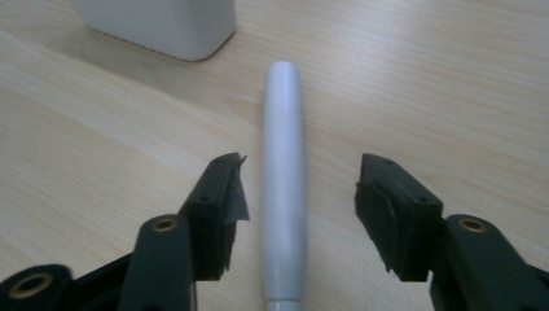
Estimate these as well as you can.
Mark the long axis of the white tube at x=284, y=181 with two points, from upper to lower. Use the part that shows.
x=284, y=61 and x=283, y=310

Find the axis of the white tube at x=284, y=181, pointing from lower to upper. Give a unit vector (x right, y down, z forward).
(0.02, -0.86, 0.50)

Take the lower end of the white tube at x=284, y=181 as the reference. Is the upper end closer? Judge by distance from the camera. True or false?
false

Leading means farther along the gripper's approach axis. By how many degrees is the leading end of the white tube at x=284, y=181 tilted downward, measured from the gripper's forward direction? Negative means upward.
-42

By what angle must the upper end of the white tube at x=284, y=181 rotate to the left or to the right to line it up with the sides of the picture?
0°

